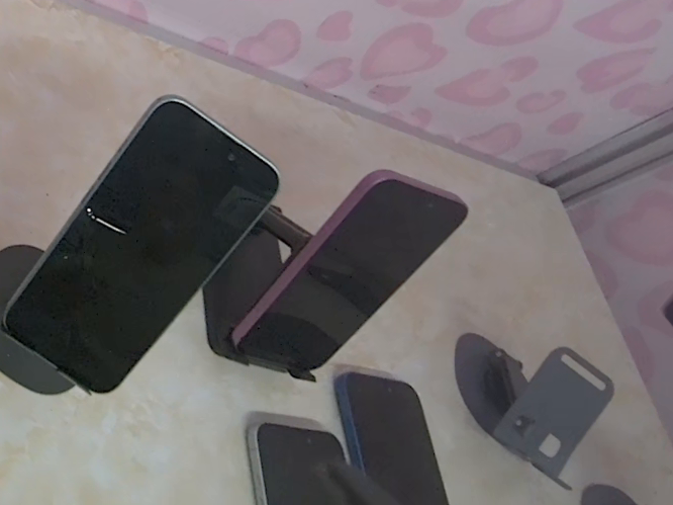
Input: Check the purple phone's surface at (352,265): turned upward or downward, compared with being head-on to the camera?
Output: down
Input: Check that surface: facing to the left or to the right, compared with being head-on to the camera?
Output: right
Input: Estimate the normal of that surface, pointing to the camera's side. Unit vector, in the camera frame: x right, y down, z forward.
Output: [0.35, 0.72, -0.60]
